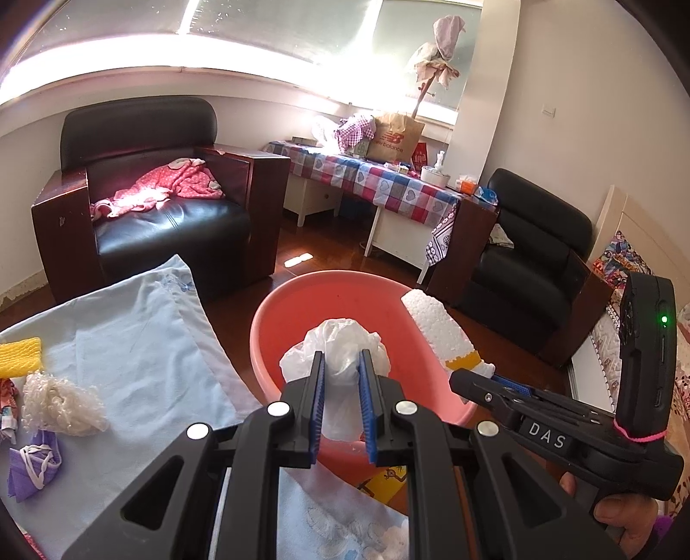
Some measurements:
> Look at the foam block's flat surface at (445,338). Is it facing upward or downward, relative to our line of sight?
Upward
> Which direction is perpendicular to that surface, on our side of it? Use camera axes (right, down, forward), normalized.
(-0.32, -0.37, -0.87)
